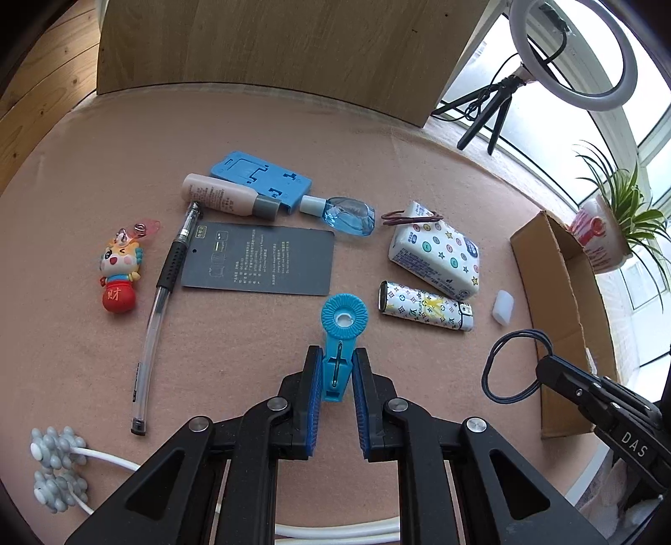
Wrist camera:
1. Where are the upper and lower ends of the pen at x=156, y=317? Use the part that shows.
x=199, y=204 and x=137, y=435
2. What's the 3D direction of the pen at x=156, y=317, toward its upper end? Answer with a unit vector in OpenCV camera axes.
(0.10, -0.89, 0.45)
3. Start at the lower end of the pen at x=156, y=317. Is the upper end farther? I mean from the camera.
Yep.
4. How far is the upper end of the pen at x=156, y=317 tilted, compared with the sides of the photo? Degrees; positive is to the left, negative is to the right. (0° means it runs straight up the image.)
-15
